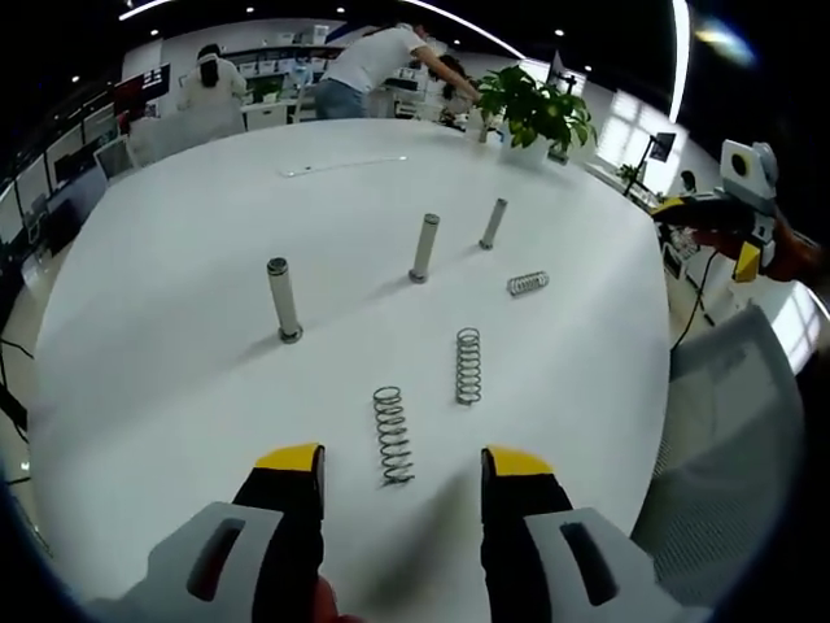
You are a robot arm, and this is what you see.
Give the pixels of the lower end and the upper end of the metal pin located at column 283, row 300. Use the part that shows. column 293, row 343 and column 275, row 258
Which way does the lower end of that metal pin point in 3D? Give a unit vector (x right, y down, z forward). x=-0.20, y=0.66, z=0.72
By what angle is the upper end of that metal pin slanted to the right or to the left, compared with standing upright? 0 deg.
